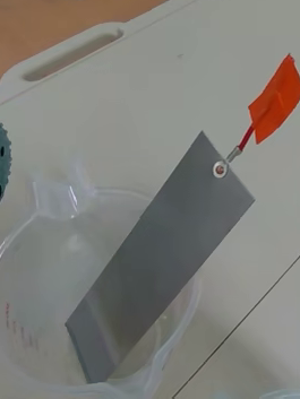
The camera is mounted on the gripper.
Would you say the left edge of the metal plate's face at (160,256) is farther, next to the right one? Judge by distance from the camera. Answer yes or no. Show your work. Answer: Normal (right, down, forward): (-0.76, 0.02, -0.65)
Result: yes
